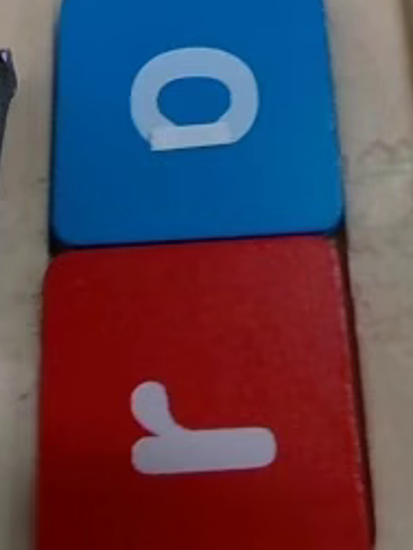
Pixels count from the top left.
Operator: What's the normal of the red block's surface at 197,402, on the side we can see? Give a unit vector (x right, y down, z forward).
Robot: [-0.09, -0.18, -0.98]
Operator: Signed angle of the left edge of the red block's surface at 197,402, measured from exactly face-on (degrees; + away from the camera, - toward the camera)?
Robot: 6
